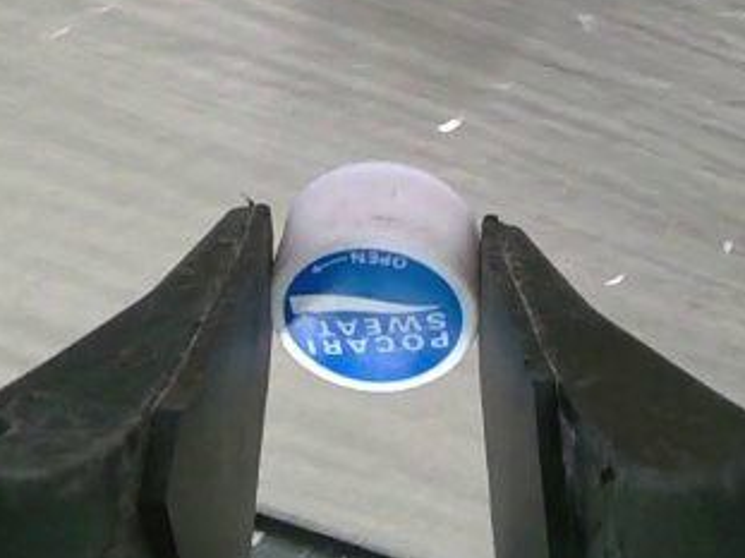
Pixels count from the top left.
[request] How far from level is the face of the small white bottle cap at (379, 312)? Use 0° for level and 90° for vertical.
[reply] 8 deg
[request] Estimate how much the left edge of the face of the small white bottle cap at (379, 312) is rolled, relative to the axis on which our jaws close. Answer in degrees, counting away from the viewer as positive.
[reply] 4
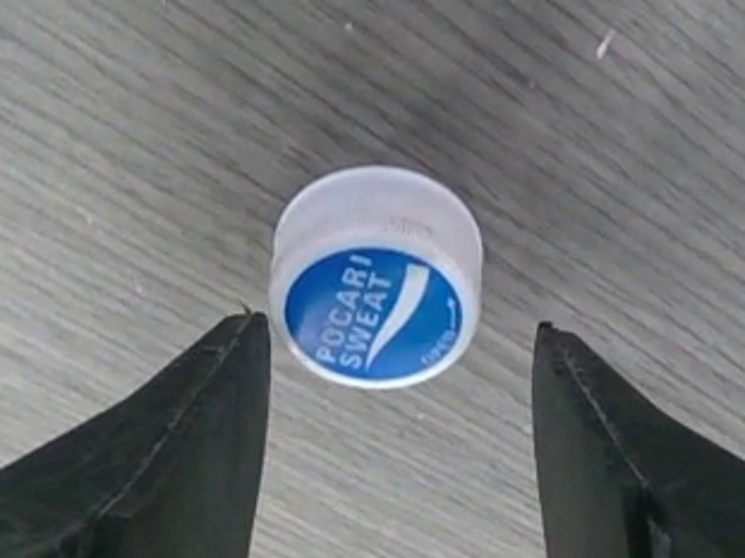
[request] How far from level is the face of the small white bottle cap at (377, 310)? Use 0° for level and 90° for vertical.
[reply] 11 deg
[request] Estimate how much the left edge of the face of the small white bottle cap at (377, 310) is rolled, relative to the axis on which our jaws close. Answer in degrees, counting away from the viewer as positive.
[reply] -3
